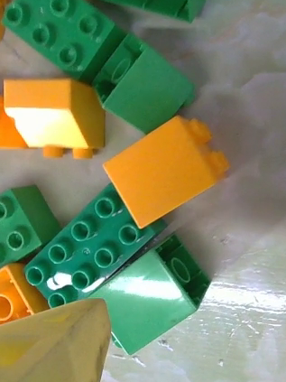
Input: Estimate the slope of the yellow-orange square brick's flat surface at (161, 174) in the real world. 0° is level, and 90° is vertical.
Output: 0°
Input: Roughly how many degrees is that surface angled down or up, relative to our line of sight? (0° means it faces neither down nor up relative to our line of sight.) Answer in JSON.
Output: {"direction": "down", "degrees": 3}
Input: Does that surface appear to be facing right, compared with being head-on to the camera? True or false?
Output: false
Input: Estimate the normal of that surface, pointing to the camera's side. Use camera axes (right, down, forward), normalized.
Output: x=-0.35, y=0.09, z=-0.93
